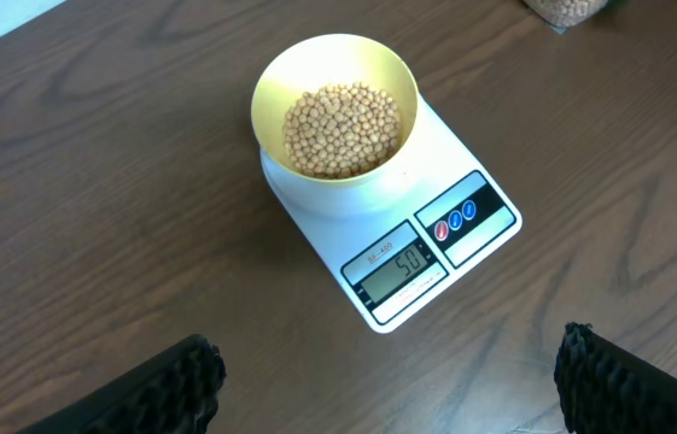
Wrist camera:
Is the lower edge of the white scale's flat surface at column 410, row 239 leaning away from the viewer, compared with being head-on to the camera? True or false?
False.
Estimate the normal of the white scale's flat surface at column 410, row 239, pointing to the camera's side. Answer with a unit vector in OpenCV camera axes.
(-0.06, -0.21, -0.98)
